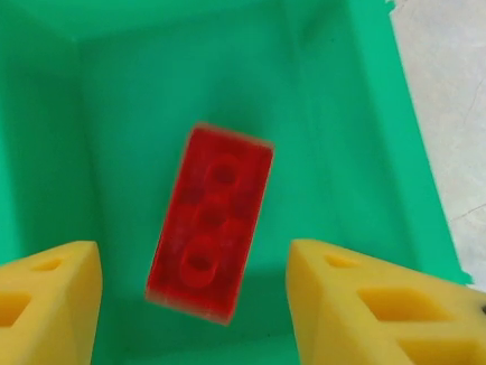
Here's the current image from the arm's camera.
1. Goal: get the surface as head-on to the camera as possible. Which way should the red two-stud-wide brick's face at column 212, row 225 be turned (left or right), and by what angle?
Turn it 1° left.
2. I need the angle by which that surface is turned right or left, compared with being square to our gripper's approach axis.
2° left.
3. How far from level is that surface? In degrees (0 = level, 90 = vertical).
3°.
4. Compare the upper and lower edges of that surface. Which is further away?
Lower.
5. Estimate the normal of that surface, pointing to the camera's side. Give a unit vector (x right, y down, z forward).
[0.09, 0.11, -0.99]
